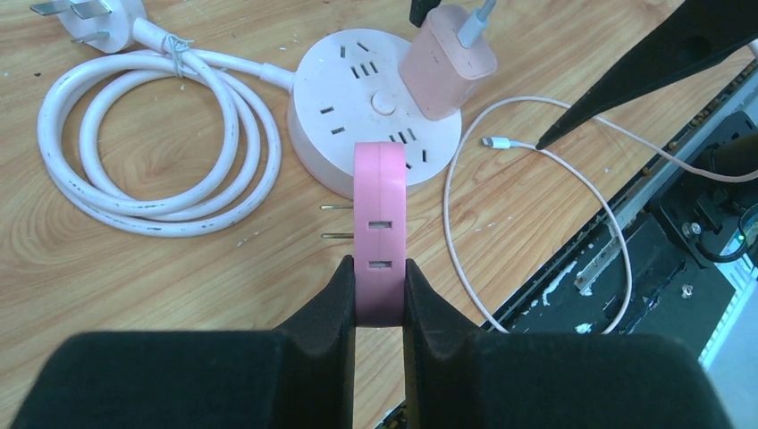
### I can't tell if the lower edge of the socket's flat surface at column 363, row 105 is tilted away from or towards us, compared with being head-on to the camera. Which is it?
towards

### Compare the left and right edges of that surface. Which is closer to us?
left

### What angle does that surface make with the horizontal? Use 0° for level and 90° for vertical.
0 deg

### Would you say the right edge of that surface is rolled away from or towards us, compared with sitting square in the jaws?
away

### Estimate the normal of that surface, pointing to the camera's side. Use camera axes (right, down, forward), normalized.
[0.31, -0.28, -0.91]

